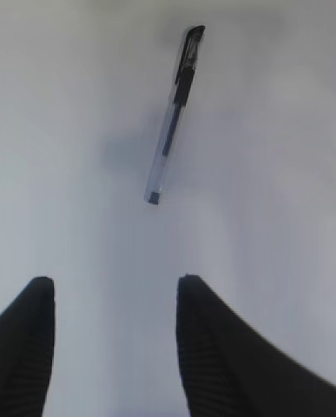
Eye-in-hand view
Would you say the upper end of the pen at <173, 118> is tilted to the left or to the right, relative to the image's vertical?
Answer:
to the right
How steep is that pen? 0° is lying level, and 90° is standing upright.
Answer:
5 degrees
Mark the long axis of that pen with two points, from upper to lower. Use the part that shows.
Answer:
<199, 25> and <149, 203>
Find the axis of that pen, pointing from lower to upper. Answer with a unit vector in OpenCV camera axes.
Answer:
x=0.27, y=-0.96, z=0.06
